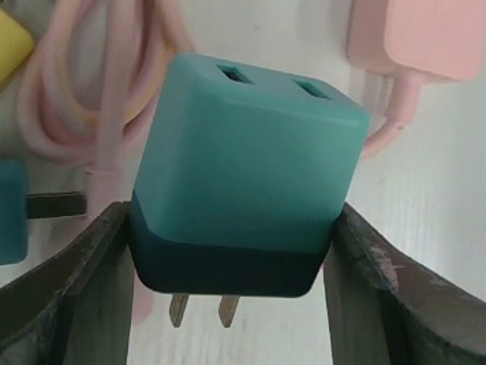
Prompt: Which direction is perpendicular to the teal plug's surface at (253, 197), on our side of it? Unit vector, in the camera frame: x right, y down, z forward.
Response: (0.25, 0.46, -0.85)

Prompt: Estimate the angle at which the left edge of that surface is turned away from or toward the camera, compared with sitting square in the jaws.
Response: Toward the camera by 14°.

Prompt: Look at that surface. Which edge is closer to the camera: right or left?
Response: The left edge.

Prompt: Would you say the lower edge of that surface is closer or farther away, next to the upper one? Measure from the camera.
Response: Farther away.

